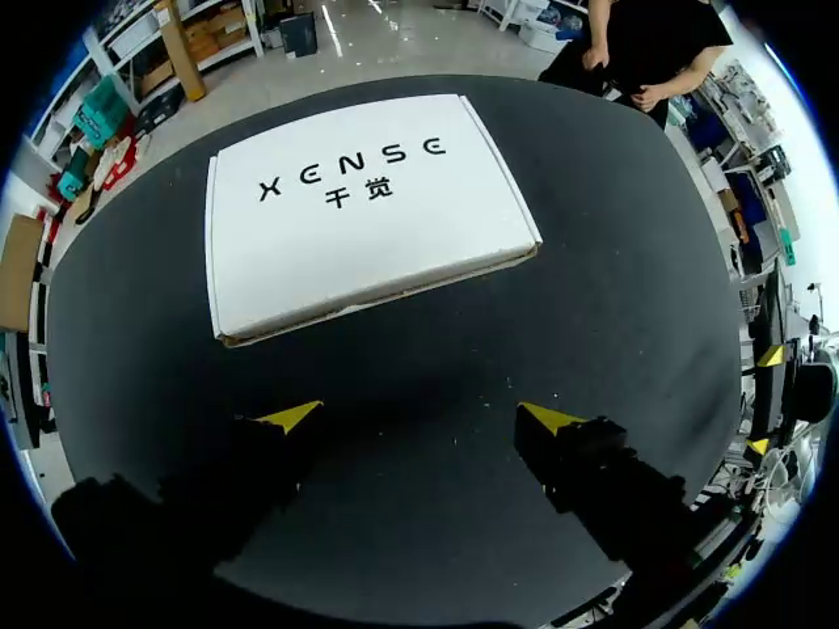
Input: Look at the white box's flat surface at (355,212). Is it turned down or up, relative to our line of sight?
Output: Up
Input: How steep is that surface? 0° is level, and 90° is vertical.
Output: 2 deg
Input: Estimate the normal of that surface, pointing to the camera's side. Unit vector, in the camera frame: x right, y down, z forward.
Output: [0.08, -0.16, -0.98]
